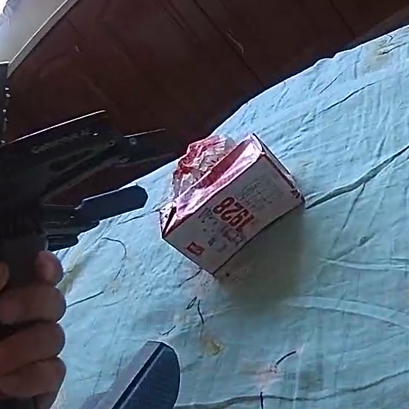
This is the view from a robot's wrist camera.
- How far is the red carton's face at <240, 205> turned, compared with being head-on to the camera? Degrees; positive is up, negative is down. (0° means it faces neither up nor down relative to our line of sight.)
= -32
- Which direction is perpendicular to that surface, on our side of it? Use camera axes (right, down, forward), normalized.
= [0.10, 0.52, -0.85]
